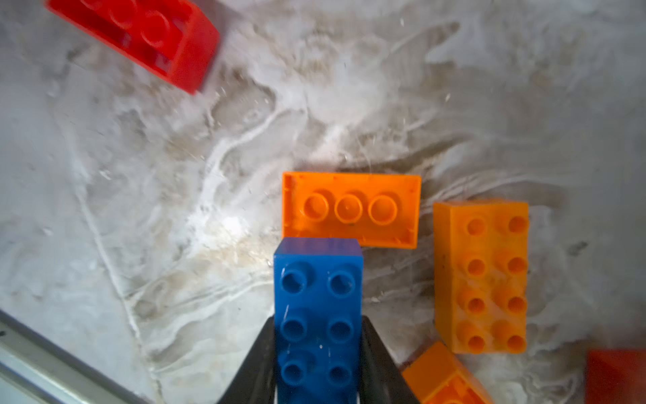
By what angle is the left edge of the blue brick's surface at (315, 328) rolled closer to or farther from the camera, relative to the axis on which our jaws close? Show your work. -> Normal (right, down, forward): (-0.01, 0.05, -1.00)
Line between the fingertips: (1.00, 0.00, 0.03)
Result: farther from the camera by 3 degrees
